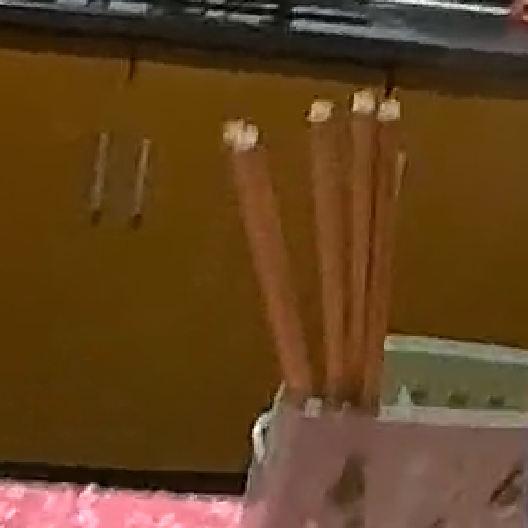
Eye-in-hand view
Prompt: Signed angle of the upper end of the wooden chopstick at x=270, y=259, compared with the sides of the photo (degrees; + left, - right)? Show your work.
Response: Ends: upper x=237, y=118; lower x=300, y=400
Result: 13

